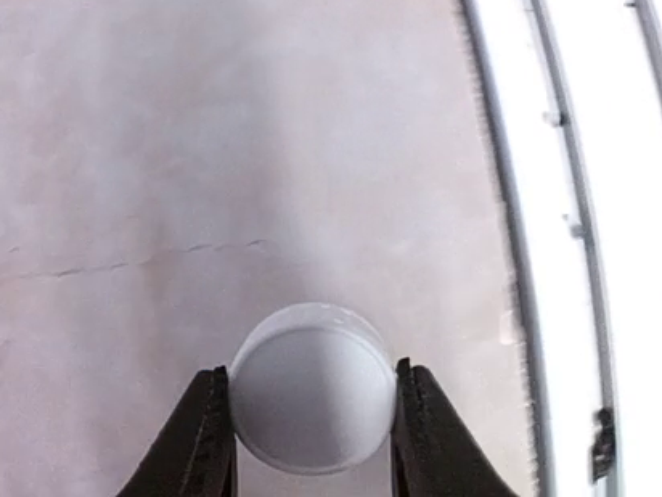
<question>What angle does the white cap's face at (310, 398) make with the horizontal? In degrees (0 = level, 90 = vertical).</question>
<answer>11 deg</answer>
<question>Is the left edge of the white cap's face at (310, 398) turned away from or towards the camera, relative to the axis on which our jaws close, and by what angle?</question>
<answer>1 deg away</answer>
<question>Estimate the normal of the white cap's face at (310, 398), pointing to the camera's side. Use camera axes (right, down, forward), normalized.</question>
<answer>x=0.01, y=-0.05, z=-1.00</answer>
